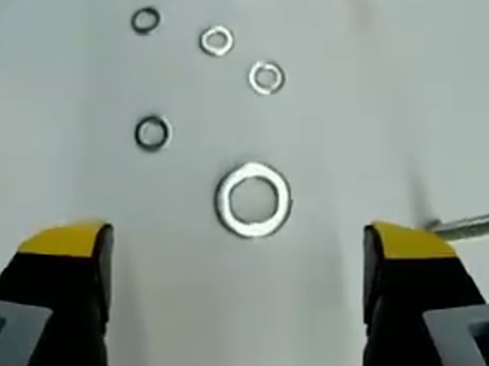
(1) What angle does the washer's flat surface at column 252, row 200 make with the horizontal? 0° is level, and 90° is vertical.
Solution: 0°
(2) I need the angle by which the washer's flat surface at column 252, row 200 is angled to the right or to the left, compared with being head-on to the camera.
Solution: 4° right
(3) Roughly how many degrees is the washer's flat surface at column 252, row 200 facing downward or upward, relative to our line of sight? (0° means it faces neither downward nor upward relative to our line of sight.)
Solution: 8° up
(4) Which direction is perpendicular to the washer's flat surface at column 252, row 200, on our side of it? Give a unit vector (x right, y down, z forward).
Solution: (0.05, -0.18, -0.98)
